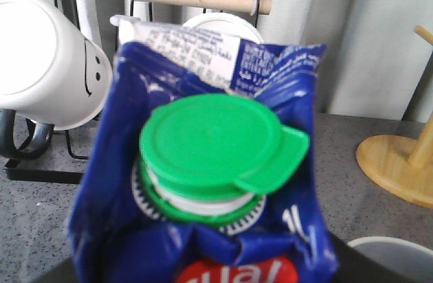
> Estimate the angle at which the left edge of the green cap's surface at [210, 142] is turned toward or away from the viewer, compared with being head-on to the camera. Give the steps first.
Normal (right, down, forward): (0.00, -0.61, -0.79)
Result: Away by 1°
